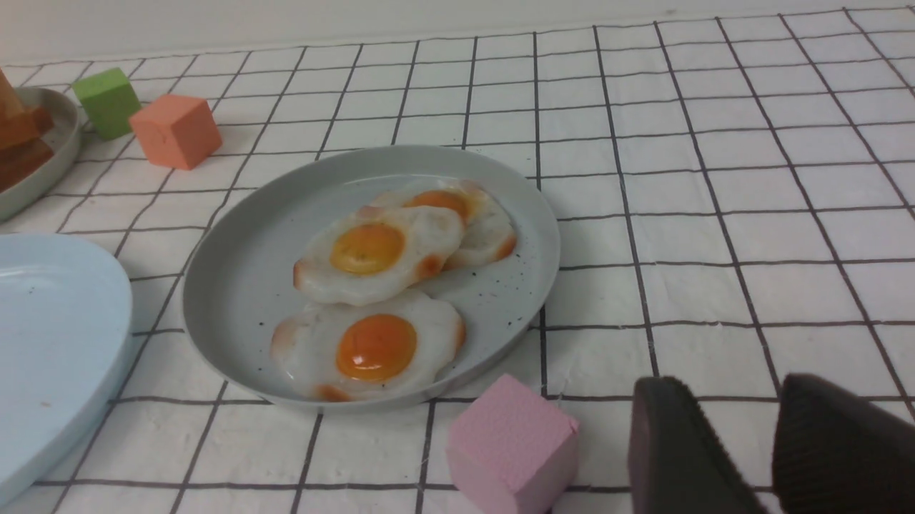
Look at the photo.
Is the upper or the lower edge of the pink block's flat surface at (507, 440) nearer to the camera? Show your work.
Normal (right, down, forward): x=-0.11, y=-0.74, z=-0.66
Result: the lower edge
